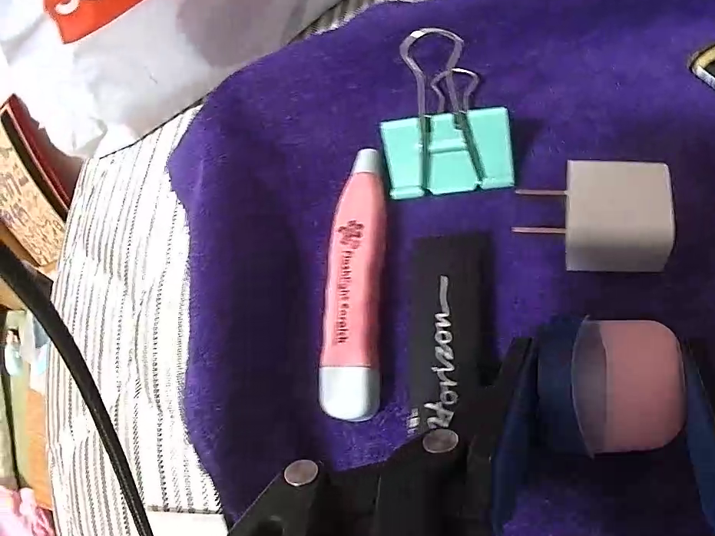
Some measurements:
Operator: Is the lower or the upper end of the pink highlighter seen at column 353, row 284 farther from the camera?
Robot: Upper.
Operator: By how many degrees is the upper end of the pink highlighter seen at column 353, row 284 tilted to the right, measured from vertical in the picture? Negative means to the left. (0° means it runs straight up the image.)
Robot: 5
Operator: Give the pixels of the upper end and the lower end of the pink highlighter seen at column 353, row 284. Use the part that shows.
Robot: column 372, row 148 and column 348, row 421
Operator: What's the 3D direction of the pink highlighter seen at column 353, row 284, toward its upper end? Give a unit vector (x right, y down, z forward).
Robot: (0.10, -0.92, 0.39)
